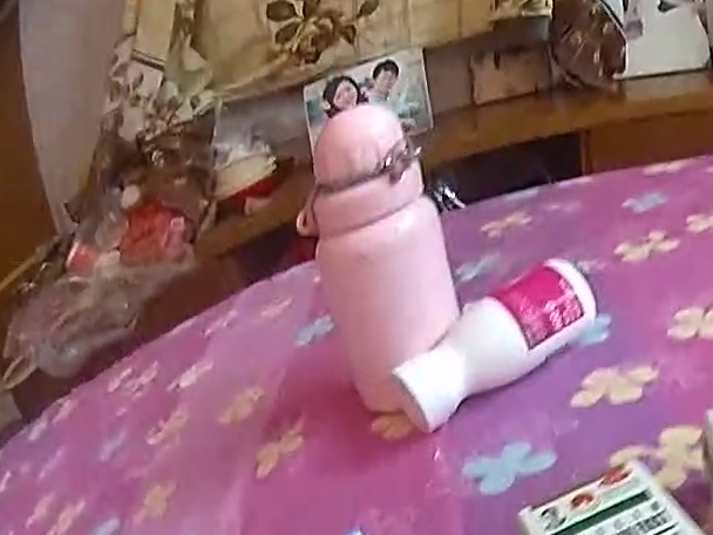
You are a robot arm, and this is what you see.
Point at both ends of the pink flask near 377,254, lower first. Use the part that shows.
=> 412,402 and 355,106
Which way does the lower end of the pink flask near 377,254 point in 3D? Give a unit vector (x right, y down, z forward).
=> x=0.28, y=0.94, z=0.18
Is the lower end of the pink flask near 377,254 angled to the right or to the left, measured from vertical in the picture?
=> Right
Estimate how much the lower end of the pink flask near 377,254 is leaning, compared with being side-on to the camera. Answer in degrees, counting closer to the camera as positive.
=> -10
